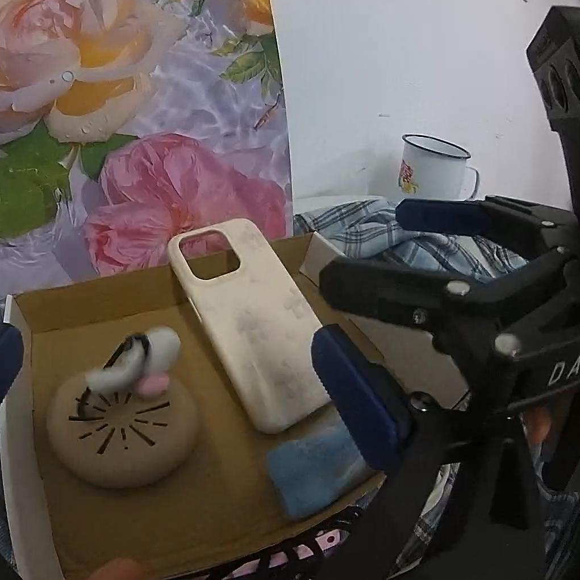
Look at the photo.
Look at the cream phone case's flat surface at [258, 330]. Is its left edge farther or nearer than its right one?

Nearer.

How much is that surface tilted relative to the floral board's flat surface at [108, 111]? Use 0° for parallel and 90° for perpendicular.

51°.

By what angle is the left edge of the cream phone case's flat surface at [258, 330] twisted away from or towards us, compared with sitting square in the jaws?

5° towards.

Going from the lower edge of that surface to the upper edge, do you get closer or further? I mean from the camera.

Further.

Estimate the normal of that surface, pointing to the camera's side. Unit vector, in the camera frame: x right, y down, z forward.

x=0.37, y=-0.51, z=-0.78

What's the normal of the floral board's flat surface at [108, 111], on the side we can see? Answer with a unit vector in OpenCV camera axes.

x=0.48, y=0.35, z=-0.80

